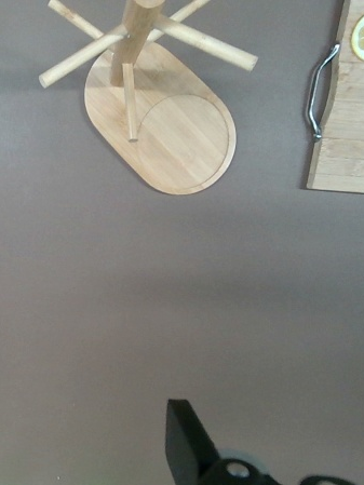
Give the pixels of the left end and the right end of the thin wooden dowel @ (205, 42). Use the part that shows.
(155, 21) and (255, 64)
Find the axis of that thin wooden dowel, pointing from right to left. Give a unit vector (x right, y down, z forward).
(-0.85, -0.52, 0.09)
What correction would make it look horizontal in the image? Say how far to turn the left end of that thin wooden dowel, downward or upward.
Turn it down by 24 deg
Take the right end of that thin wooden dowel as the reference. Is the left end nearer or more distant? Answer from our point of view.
More distant
